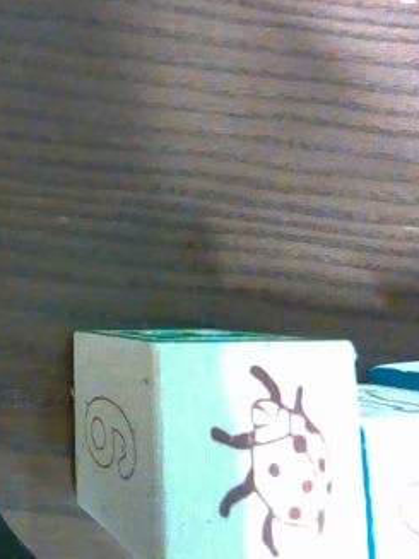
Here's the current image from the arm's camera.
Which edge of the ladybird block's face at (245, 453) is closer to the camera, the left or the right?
The left edge
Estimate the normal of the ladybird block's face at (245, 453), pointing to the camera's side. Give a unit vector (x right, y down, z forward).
[0.57, -0.05, -0.82]
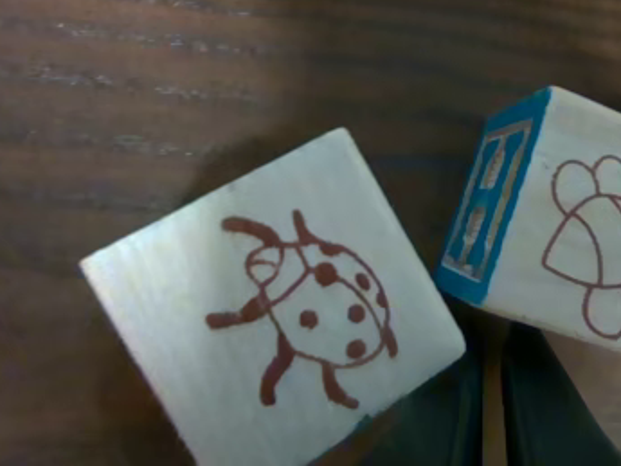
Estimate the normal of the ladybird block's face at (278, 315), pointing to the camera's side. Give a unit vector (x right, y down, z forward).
[0.01, 0.04, -1.00]
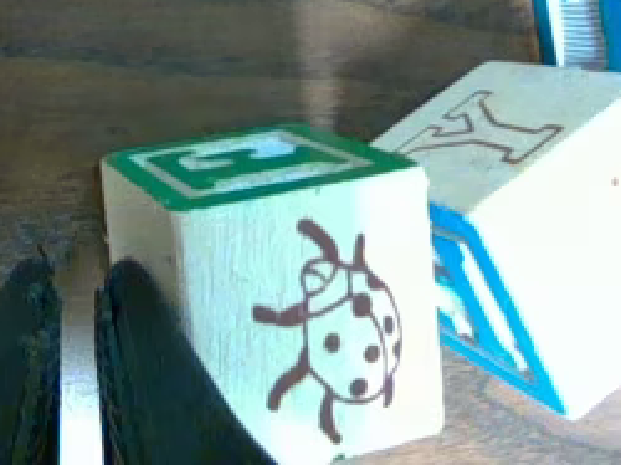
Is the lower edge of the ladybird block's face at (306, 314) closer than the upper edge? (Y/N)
N
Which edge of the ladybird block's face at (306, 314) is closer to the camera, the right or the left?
The left edge
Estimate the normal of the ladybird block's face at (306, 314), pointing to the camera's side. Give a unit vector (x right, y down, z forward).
[0.44, 0.23, -0.87]
